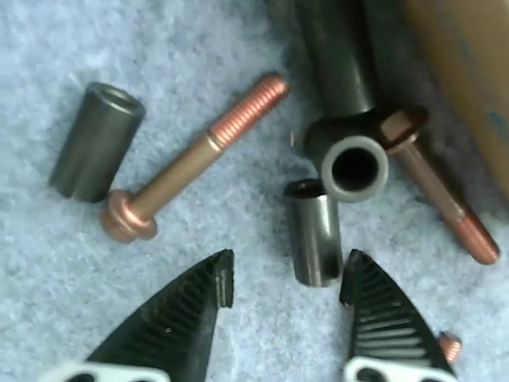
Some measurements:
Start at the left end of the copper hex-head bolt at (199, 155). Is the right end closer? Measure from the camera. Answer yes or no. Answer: yes
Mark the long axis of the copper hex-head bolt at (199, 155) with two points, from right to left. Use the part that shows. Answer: (284, 79) and (110, 234)
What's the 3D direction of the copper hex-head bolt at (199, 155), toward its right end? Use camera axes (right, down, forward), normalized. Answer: [0.75, -0.64, -0.17]
